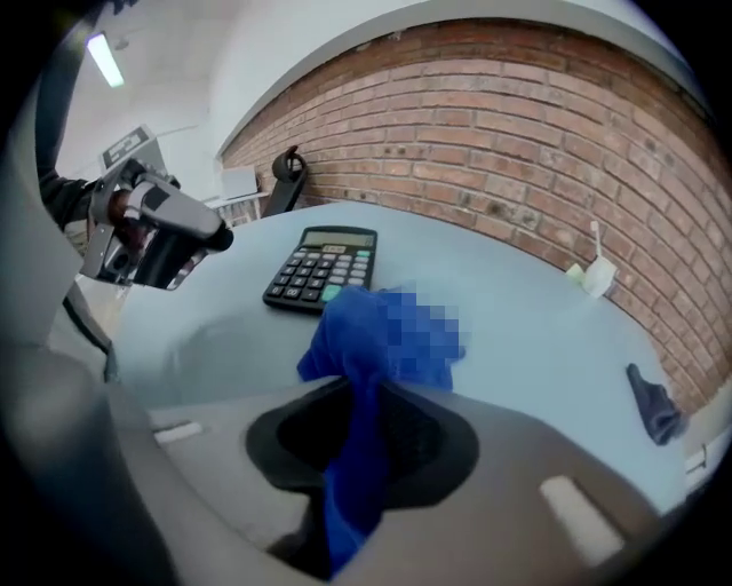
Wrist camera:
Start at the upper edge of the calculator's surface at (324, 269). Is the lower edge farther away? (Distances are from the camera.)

Nope.

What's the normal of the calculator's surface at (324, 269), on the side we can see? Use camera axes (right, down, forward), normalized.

(-0.01, -0.65, -0.76)

